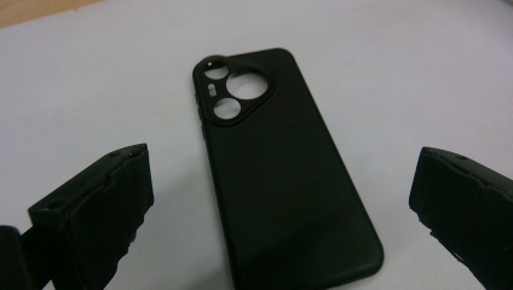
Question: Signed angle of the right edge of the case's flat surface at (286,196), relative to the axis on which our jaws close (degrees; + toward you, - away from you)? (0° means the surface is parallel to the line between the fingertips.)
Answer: -1

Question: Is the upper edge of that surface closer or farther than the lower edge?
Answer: farther

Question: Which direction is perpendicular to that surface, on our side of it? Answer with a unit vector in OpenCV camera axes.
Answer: (0.02, -0.48, -0.88)

